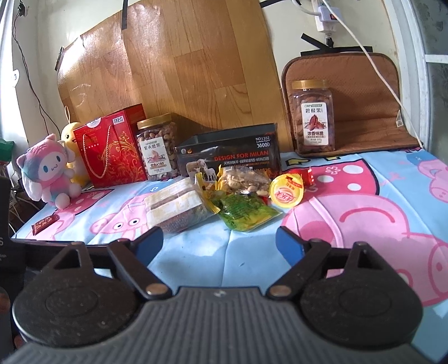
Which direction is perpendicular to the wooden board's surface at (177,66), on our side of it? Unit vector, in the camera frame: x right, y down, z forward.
x=-0.14, y=0.47, z=-0.87
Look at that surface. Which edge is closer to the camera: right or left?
right
